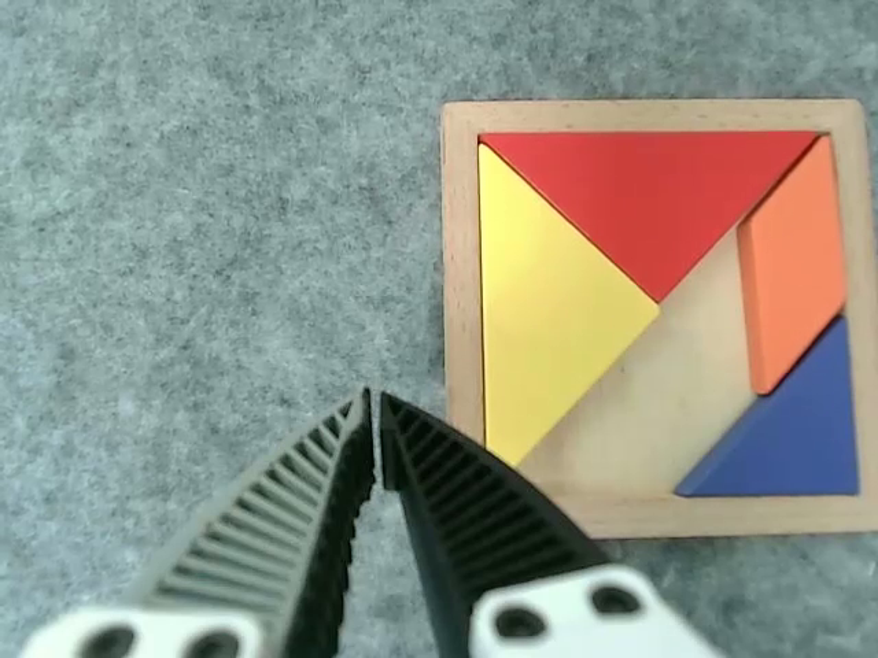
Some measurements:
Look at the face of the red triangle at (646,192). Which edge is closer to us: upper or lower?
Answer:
the lower edge
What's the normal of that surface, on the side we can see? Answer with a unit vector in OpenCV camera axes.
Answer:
[0.03, -0.10, -0.99]
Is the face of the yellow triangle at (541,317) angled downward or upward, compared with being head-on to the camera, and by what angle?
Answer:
7° upward
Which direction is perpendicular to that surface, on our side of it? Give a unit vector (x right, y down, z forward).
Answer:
[0.01, -0.09, -1.00]
